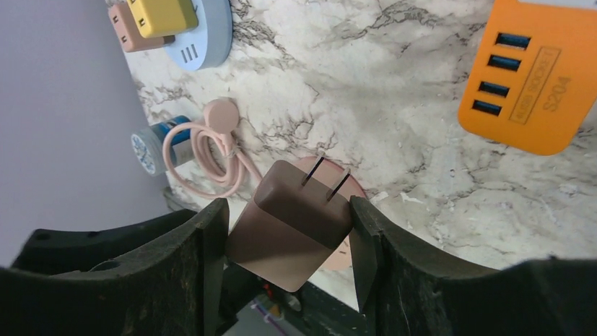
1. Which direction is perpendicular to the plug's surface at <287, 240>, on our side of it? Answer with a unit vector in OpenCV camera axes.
(-0.09, 0.36, -0.93)
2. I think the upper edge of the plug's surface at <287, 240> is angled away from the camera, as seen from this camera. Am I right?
No
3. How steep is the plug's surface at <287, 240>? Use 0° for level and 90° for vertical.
39°
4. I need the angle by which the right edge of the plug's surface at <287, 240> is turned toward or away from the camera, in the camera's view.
Toward by 8°
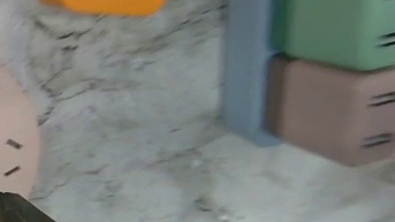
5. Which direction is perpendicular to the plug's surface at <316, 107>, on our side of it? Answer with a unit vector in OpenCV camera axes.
(-0.79, 0.21, -0.58)
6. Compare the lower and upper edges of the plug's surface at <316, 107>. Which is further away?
Lower
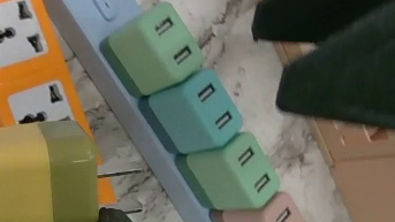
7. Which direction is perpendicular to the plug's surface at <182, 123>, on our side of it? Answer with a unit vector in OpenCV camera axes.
(-0.57, 0.53, -0.63)
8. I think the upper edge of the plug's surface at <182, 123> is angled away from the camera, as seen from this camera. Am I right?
No
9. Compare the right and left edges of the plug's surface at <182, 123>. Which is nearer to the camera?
Right
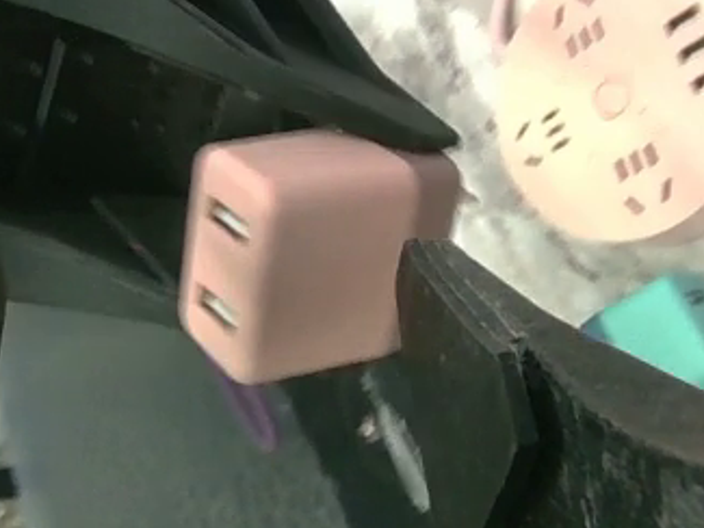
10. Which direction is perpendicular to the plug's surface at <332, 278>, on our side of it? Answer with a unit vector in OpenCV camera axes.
(0.53, 0.43, -0.74)
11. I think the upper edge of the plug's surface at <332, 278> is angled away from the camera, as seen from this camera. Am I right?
No
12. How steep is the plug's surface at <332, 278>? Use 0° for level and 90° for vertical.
84°
